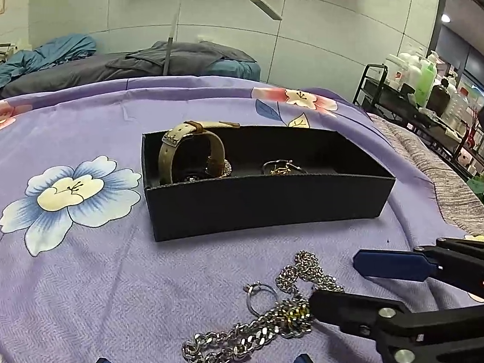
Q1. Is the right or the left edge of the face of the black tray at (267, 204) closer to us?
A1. left

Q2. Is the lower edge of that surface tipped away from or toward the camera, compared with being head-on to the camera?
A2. away

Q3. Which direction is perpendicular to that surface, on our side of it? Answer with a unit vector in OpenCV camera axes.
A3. (0.31, 0.49, -0.81)

